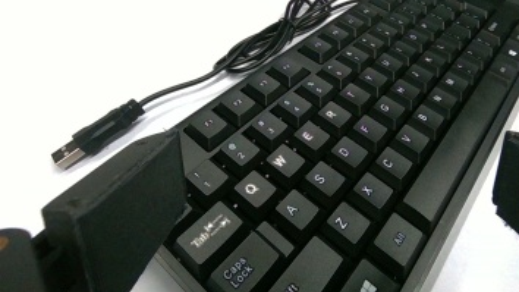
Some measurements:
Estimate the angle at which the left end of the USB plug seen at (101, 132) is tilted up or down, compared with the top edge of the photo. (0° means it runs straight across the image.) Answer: down by 36 degrees
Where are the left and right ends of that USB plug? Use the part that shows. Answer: (57, 164) and (139, 104)
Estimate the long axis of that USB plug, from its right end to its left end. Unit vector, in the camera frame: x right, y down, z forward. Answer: (-0.68, 0.67, -0.30)
